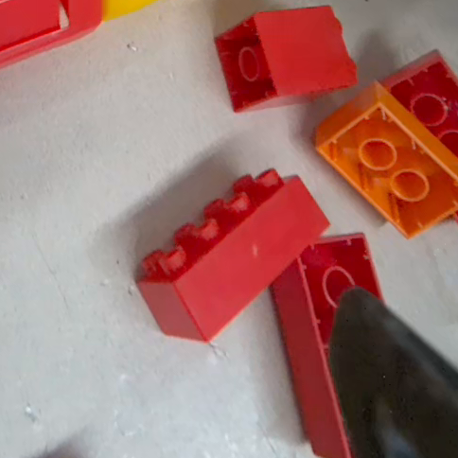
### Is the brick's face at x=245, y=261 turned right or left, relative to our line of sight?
Right.

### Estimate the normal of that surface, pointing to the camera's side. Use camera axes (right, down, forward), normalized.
[0.49, -0.10, -0.87]

